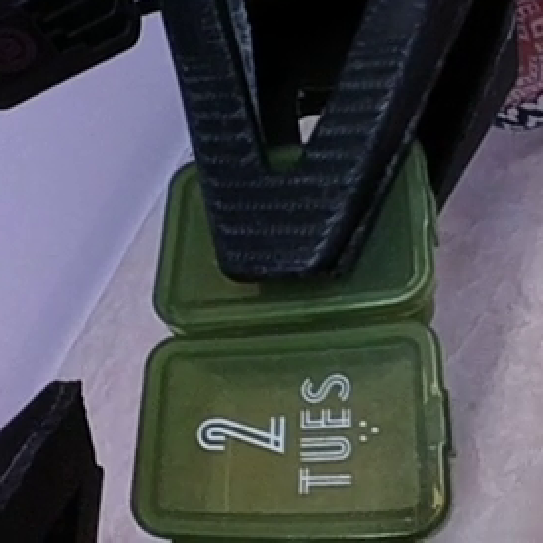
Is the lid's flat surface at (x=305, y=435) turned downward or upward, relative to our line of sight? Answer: Upward.
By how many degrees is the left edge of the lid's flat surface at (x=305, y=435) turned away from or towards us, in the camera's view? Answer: Away from us by 17°.
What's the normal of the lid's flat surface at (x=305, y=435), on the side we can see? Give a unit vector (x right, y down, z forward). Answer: (-0.33, -0.42, -0.85)
